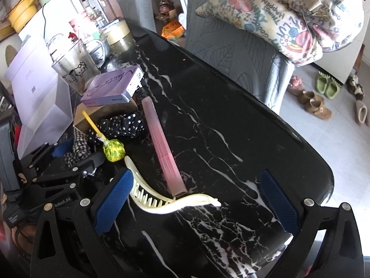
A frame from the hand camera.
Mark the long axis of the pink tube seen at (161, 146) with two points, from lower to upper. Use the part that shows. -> (180, 194) and (146, 97)
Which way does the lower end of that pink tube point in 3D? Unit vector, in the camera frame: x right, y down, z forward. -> [0.36, 0.77, -0.52]
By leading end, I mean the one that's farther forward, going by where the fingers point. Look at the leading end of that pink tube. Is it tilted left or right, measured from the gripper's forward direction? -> Left.
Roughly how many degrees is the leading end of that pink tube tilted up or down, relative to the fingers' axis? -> 37 deg up.
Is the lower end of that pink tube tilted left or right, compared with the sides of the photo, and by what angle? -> 19 deg right.
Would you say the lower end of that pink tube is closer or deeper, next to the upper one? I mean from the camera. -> Closer.
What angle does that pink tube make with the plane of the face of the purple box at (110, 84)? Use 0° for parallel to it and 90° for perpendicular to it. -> 2 deg.
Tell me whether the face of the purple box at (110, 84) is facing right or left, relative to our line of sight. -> Left.
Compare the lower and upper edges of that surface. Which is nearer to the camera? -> Lower.
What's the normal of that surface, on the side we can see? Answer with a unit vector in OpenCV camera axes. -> [-0.26, -0.42, -0.87]
